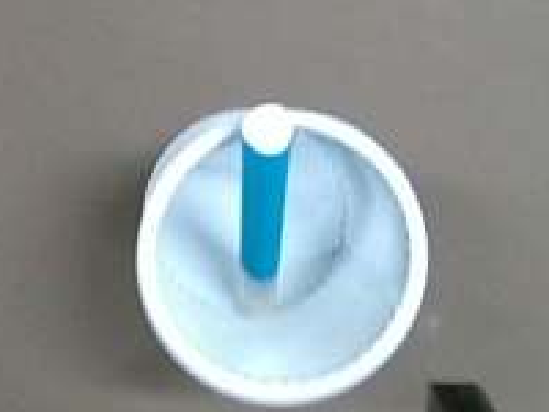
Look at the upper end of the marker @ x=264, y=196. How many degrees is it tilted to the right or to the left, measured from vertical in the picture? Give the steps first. Ends: upper x=268, y=105; lower x=258, y=289
Result: 3° right
